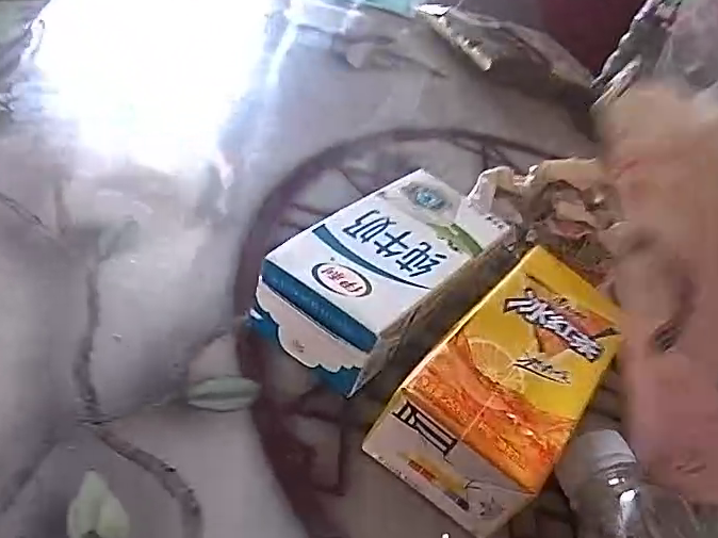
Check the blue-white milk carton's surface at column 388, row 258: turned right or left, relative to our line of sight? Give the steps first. Normal (right, down, forward): x=0.28, y=-0.72, z=-0.63
Result: Right.
